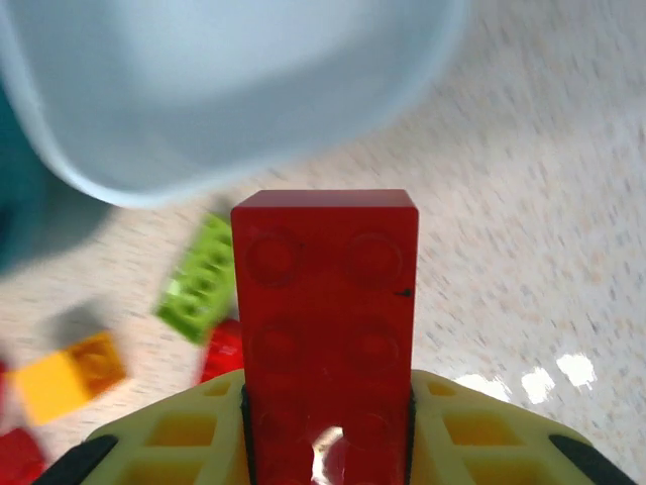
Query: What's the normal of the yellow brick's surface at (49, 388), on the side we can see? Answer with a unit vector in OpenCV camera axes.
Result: [-0.19, 0.12, -0.97]
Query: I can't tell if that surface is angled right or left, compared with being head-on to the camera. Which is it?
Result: Left
